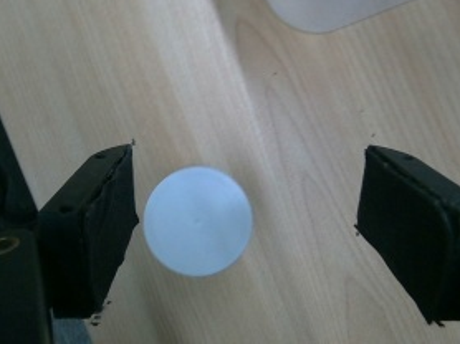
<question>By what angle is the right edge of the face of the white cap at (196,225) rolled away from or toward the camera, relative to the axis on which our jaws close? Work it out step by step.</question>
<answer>Normal (right, down, forward): x=0.04, y=0.00, z=-1.00
Line between the fingertips: x=1.00, y=0.00, z=0.05
Result: 0°</answer>
